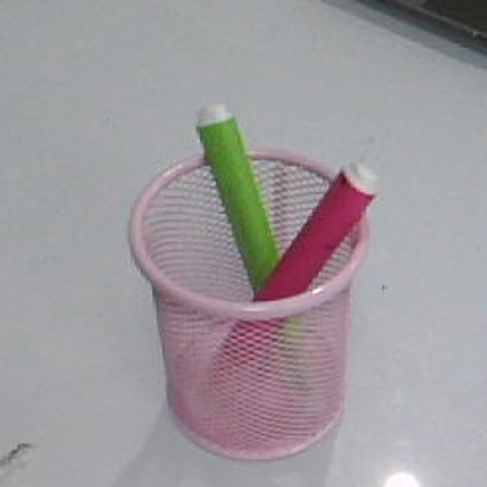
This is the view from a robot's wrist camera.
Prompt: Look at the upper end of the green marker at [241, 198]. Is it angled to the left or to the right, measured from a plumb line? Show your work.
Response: Ends: upper [209, 105]; lower [271, 285]
Axis, lower to upper (right, down, forward): [-0.32, -0.91, -0.26]
Up: [-0.03, -0.73, -0.69]
Result: to the left

